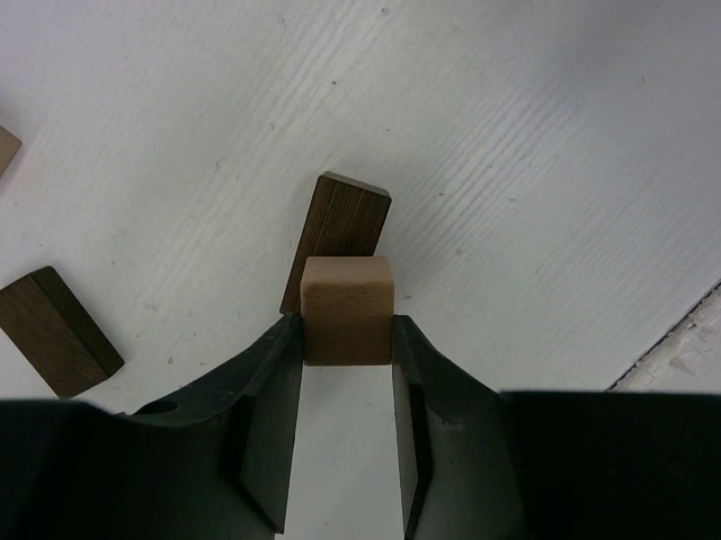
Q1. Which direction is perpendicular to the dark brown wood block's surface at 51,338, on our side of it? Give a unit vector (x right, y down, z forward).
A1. (0.00, 0.26, -0.97)

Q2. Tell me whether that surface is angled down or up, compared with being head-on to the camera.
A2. Down

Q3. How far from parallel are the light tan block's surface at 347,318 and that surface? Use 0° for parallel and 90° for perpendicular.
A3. 5°

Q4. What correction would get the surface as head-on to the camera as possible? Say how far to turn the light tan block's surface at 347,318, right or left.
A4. Turn it 2° left

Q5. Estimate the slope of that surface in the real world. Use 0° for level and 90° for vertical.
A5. 6°

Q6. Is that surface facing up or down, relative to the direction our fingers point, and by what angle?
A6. 37° up

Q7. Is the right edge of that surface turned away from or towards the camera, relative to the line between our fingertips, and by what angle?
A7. 3° away from the camera

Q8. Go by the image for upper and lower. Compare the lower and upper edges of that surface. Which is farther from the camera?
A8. The lower edge

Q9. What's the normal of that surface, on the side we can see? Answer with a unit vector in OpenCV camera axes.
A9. (0.06, 0.19, -0.98)

